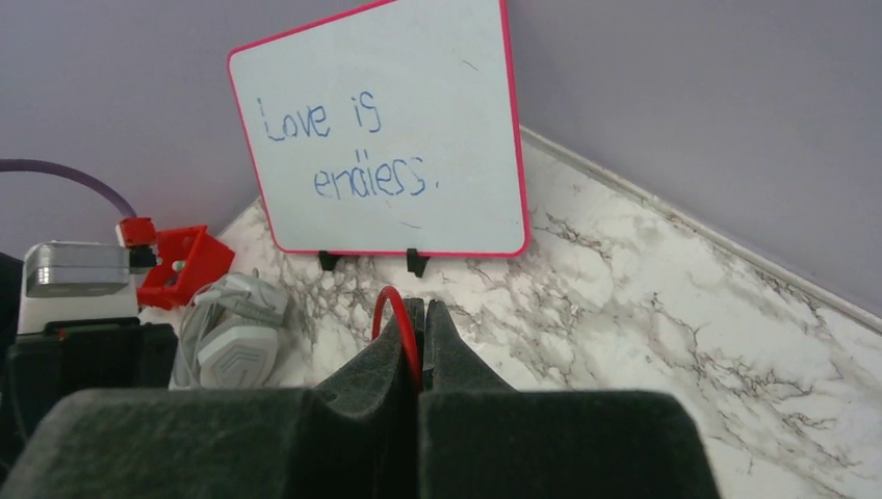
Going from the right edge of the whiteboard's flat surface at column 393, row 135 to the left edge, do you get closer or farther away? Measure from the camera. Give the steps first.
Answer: Normal (right, down, forward): [-0.47, 0.33, -0.82]
Result: Farther away
